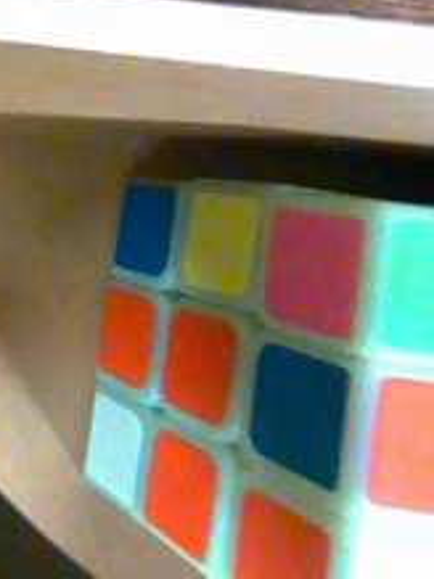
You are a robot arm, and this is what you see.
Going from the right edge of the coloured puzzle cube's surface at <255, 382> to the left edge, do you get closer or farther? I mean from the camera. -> Farther.
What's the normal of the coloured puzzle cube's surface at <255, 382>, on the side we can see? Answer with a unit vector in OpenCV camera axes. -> x=-0.83, y=-0.10, z=-0.55
